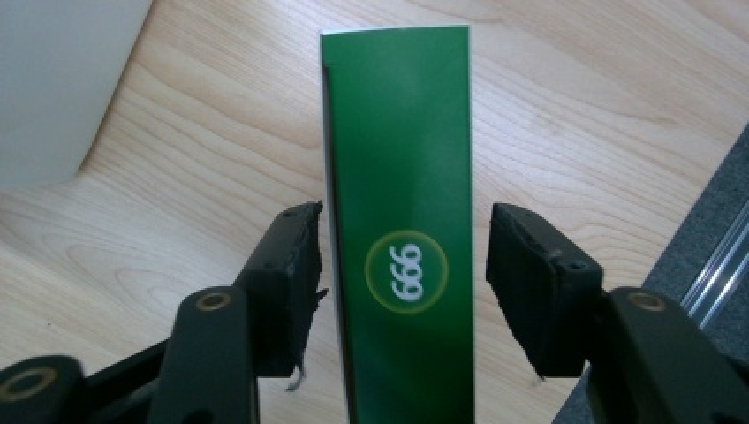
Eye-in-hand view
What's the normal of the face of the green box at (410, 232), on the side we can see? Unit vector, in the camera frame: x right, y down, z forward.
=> [-0.03, 0.16, -0.99]
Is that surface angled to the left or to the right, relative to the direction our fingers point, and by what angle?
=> To the left by 2 deg.
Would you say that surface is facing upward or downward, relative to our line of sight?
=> Downward.
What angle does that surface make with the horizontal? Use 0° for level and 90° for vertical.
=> 3 deg.
